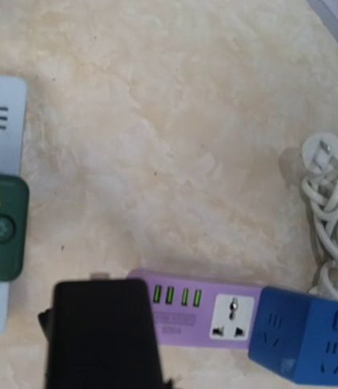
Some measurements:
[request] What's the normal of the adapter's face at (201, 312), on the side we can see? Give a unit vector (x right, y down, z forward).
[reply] x=0.37, y=-0.06, z=-0.93
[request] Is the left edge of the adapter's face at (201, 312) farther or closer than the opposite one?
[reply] closer
